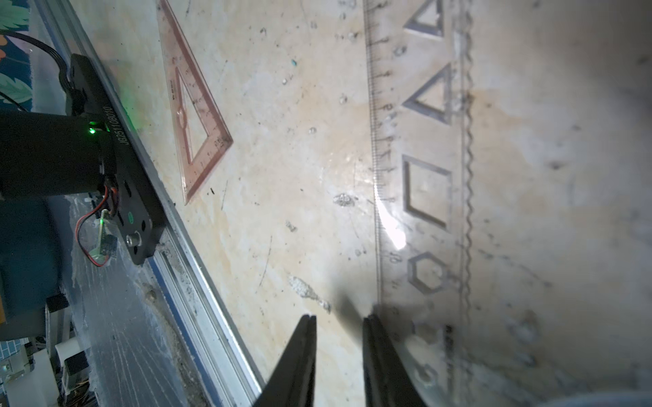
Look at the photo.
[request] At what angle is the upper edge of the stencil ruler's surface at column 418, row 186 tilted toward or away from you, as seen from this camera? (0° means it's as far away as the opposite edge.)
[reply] 7 deg toward me.
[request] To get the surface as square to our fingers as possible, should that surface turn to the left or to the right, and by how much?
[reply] Turn it 32 deg to the right.
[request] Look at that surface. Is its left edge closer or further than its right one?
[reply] Further.
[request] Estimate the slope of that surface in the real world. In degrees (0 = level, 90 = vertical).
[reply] 0 deg.
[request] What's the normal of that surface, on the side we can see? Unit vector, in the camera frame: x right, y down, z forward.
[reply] [-0.55, 0.17, -0.82]
